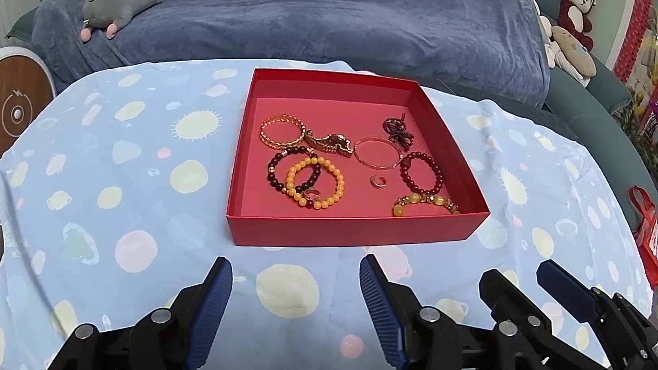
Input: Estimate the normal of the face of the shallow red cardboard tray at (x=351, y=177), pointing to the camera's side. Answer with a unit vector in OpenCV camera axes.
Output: [0.14, -0.63, -0.76]
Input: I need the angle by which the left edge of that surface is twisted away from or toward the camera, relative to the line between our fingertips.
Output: 2 degrees toward
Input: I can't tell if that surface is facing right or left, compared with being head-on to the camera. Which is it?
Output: right
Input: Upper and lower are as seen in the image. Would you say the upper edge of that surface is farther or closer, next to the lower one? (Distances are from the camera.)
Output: farther
